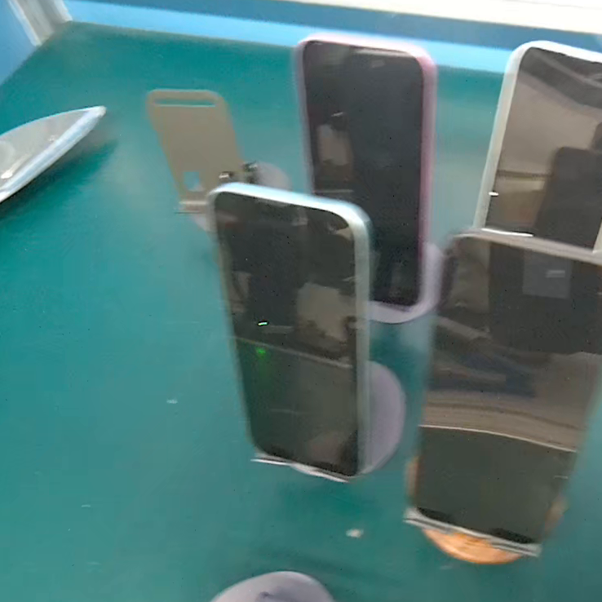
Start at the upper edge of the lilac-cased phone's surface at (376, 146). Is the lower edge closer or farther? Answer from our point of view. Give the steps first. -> Normal (right, down, forward): (-0.35, 0.57, -0.74)
Result: Farther.
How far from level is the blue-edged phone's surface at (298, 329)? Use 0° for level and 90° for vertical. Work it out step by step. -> Normal (right, down, forward): (-0.43, 0.47, -0.77)
Up: (-0.22, -0.64, -0.74)
Result: 69°.
